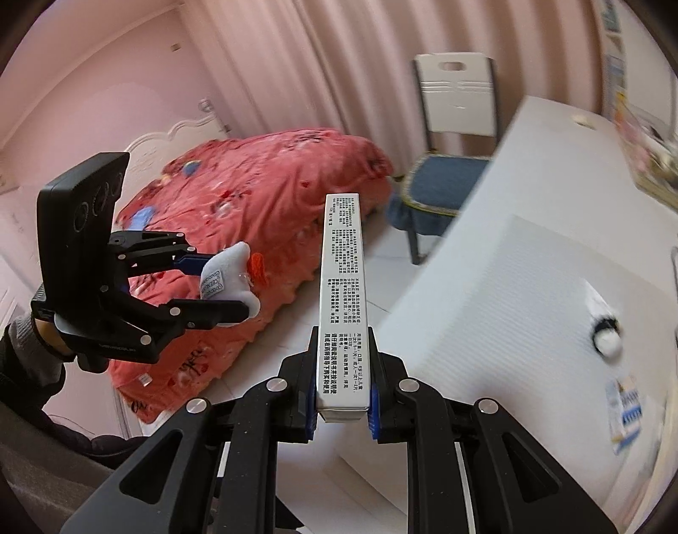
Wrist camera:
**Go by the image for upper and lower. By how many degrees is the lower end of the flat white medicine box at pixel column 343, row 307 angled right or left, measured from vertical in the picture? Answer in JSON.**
{"direction": "right", "degrees": 1}

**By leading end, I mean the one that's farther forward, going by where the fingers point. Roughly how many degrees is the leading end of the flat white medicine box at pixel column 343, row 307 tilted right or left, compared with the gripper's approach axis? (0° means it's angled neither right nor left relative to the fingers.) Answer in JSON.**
{"direction": "none", "degrees": 0}

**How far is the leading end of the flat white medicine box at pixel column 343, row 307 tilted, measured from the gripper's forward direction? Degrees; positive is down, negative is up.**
-36

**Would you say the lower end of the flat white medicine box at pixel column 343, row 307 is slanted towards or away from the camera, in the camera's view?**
Towards.

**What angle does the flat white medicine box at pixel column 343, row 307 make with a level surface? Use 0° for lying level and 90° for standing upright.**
2 deg.

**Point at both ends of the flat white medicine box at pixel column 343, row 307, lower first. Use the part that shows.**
column 345, row 422 and column 341, row 192

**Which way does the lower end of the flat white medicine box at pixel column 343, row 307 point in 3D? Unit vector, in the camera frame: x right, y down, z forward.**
x=0.00, y=0.77, z=-0.64

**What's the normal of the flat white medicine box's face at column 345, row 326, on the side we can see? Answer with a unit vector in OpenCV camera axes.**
x=-0.02, y=-0.64, z=-0.77

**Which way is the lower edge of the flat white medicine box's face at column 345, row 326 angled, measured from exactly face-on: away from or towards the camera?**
Towards.

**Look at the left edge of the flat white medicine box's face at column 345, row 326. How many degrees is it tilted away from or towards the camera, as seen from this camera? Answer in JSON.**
{"direction": "none", "degrees": 0}

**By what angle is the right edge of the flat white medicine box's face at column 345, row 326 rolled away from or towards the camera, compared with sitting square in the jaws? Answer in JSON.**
{"direction": "towards", "degrees": 2}

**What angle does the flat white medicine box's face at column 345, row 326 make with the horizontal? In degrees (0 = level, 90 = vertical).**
17 deg.

